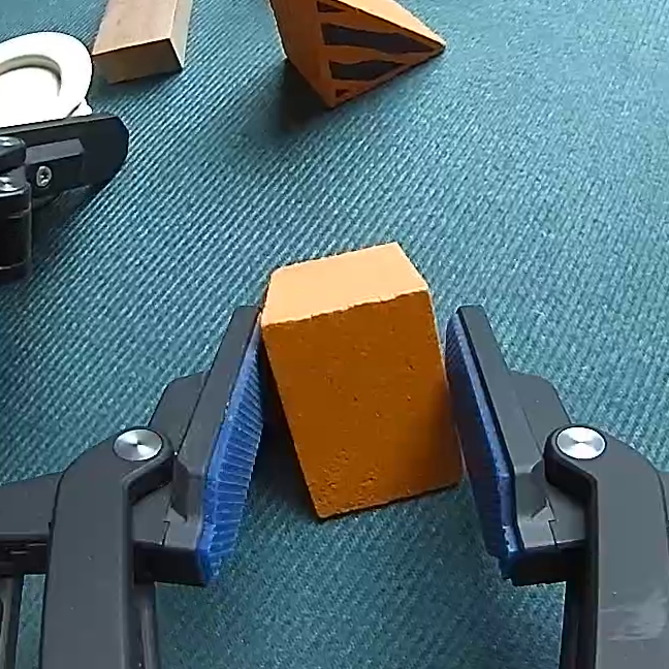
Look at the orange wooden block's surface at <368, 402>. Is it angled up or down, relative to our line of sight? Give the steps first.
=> Normal (right, down, forward): (0.06, 0.33, -0.94)
Result: down
